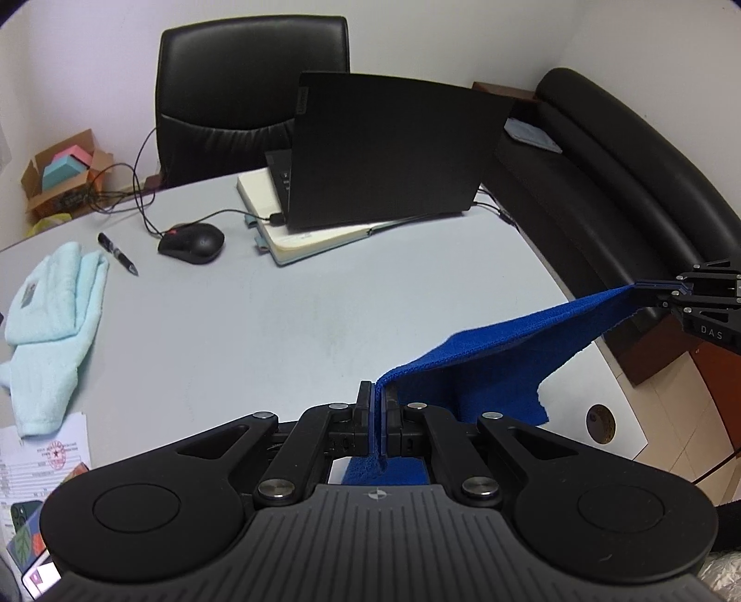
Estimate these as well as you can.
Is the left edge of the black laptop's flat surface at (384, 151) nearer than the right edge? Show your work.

Normal (right, down, forward): (0.38, 0.76, -0.52)
Result: Yes

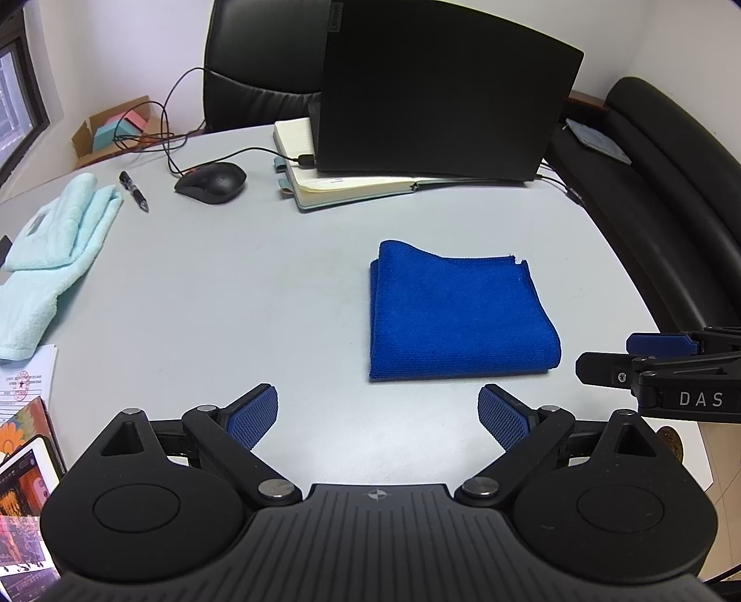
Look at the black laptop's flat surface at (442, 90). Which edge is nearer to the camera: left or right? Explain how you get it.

Normal (right, down, forward): (0.21, 0.79, -0.57)
Result: The left edge

